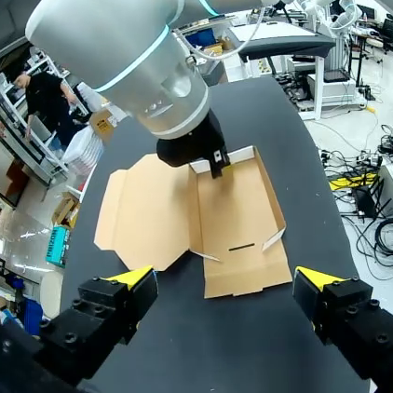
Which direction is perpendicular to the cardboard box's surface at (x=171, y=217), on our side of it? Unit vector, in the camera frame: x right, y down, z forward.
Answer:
[-0.02, -0.58, -0.81]
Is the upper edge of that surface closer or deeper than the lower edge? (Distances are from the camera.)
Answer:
Deeper
